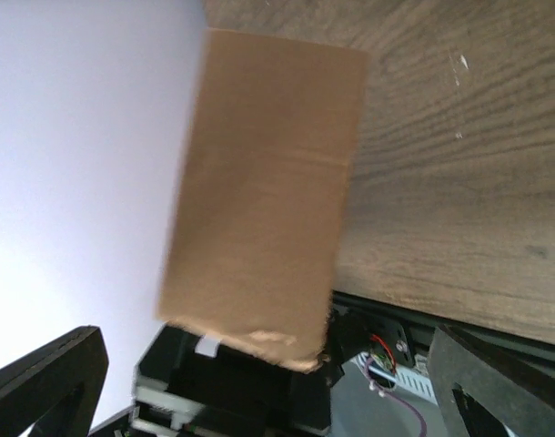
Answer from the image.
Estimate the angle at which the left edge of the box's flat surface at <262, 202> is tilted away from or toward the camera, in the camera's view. Away from the camera by 6 deg.
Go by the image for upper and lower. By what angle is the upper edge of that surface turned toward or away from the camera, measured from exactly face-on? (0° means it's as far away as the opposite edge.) Away from the camera by 3 deg.
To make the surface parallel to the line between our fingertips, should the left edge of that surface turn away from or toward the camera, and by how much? Turn it toward the camera by 5 deg.
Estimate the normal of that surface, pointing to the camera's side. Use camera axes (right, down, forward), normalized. (-0.06, 0.00, -1.00)
